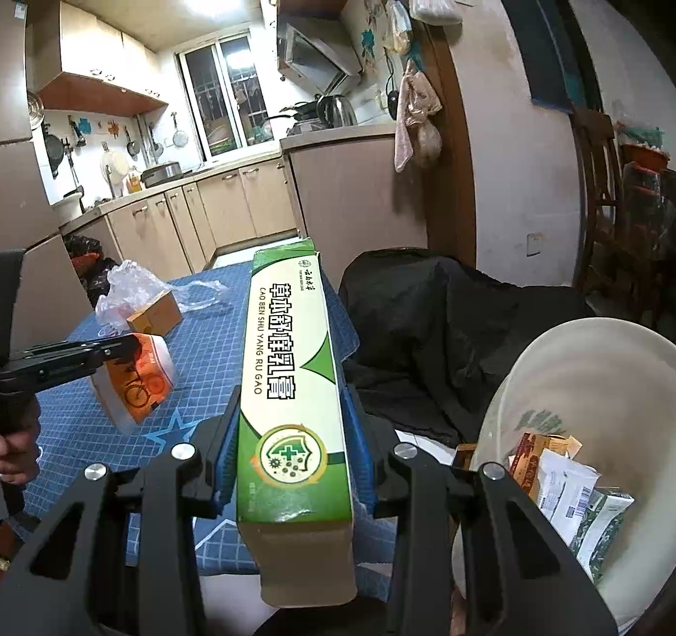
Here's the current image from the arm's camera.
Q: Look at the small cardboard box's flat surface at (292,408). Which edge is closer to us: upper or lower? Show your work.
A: Normal (right, down, forward): [0.04, -0.69, -0.73]
Result: The lower edge
